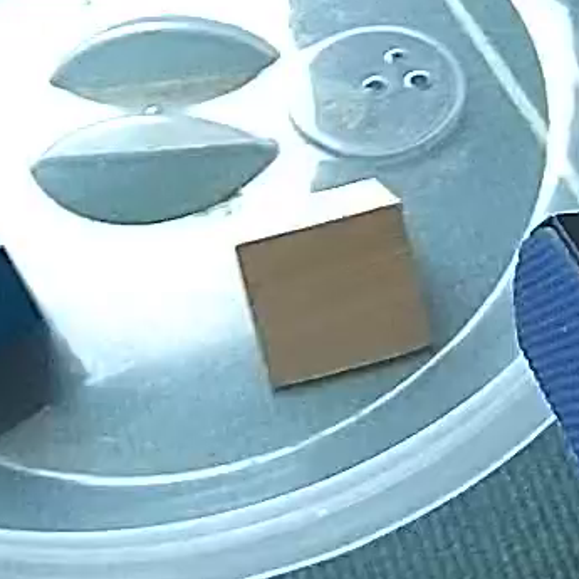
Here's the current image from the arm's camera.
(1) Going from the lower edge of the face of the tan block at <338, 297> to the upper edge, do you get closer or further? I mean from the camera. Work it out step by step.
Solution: Normal (right, down, forward): [0.08, 0.24, -0.97]
Result: closer
